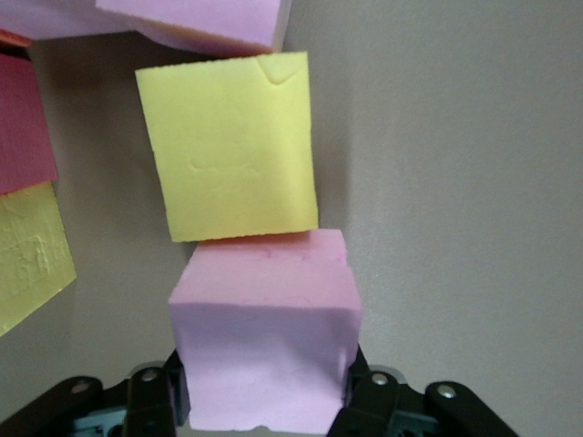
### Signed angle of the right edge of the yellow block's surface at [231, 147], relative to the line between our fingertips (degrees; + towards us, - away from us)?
0

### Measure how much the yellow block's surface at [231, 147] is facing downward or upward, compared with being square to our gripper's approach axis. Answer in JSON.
{"direction": "down", "degrees": 14}

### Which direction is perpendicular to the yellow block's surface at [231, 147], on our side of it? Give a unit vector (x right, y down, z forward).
x=-0.01, y=0.32, z=-0.95

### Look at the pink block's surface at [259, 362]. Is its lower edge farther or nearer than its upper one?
Farther

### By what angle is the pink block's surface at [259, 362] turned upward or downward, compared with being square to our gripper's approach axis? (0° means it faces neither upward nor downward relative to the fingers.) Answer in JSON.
{"direction": "down", "degrees": 17}

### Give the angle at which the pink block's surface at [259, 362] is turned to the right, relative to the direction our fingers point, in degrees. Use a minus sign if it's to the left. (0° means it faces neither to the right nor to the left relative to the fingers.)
2

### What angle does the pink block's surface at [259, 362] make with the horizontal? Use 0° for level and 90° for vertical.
6 degrees

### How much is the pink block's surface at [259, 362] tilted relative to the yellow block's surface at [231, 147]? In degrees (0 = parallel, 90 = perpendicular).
3 degrees

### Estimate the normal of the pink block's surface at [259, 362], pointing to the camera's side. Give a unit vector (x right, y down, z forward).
x=0.03, y=0.36, z=-0.93

